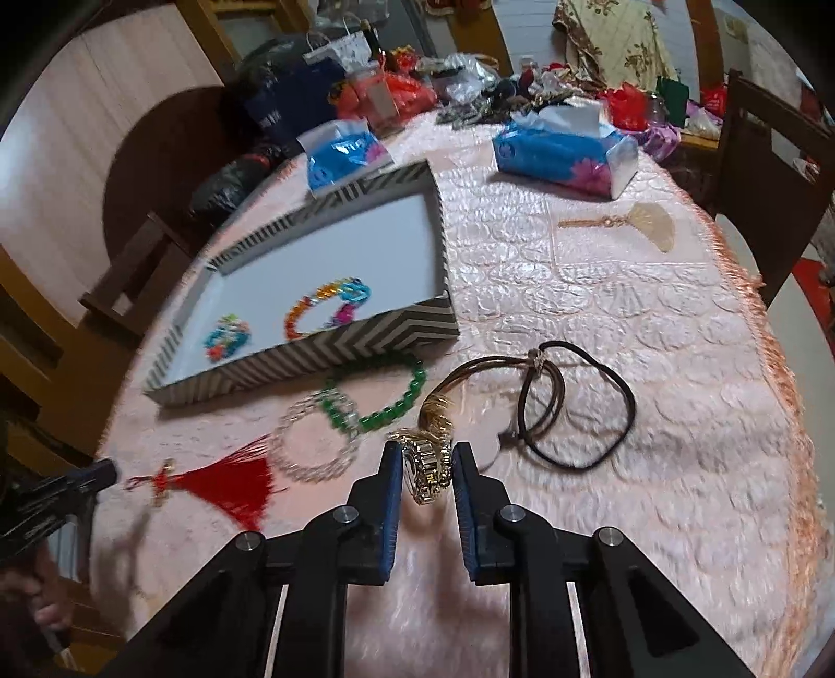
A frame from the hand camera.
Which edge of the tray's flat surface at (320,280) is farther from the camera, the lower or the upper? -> The upper edge
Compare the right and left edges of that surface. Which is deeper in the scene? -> The left edge
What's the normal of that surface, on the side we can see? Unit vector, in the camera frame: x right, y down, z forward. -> x=-0.32, y=-0.59, z=-0.74
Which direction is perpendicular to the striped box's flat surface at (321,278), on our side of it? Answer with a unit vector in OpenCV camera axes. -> x=-0.32, y=-0.59, z=-0.74
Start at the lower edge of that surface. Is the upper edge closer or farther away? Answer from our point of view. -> Farther away
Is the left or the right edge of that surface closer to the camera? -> The right edge
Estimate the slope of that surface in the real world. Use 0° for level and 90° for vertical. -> 0°
